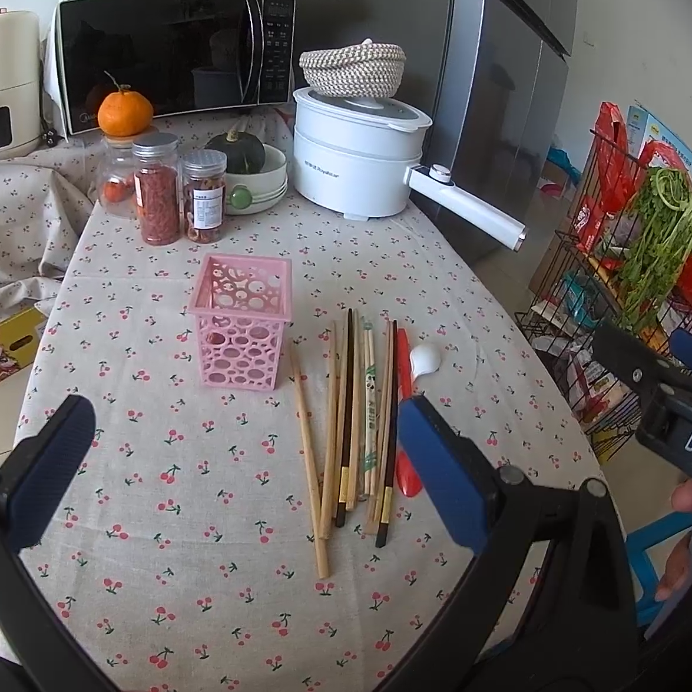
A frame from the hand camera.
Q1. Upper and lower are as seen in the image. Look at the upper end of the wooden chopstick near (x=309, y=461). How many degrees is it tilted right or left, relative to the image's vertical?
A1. 8° left

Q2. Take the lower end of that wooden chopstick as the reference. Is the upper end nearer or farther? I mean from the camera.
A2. Farther

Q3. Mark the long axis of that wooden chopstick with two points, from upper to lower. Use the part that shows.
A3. (x=291, y=341) and (x=323, y=578)

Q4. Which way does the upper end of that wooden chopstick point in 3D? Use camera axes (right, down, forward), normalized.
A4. (-0.22, -0.75, 0.62)

